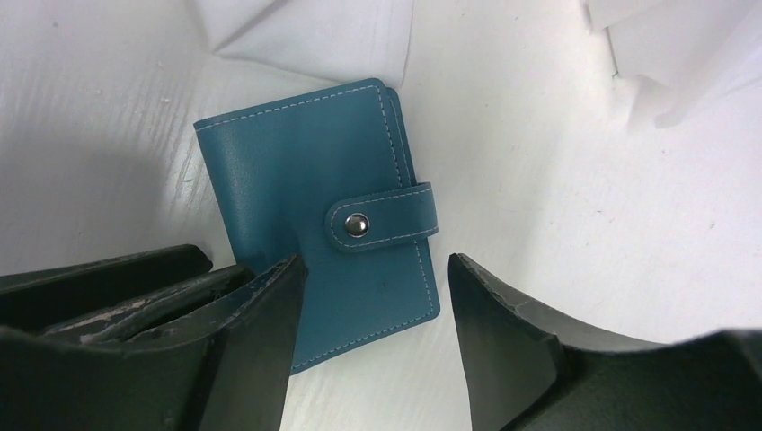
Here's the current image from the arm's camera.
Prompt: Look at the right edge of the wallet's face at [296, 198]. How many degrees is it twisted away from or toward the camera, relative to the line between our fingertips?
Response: Away by 12°

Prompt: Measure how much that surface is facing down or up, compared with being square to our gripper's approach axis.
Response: Up by 43°

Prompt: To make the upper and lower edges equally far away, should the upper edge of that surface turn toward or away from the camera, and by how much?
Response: Turn it away from the camera by 5°

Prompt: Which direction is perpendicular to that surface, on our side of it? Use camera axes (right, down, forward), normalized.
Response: [0.21, 0.13, -0.97]

